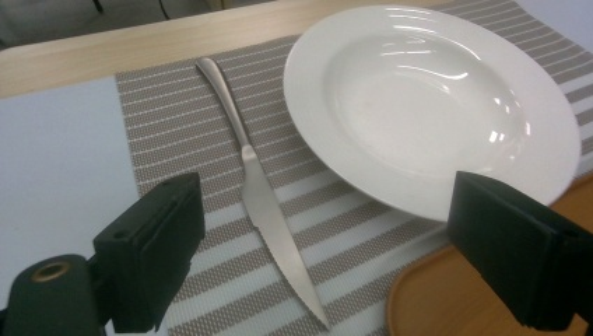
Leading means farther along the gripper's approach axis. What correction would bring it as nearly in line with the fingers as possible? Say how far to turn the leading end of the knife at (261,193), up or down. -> Turn it 44° down.
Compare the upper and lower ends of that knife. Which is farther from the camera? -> Upper.
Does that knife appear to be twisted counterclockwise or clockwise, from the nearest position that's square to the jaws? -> Counterclockwise.
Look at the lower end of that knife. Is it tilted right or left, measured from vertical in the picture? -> Right.
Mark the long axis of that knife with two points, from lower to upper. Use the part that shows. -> (315,335) and (209,55)
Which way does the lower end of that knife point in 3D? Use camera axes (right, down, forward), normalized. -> (0.37, 0.82, -0.44)
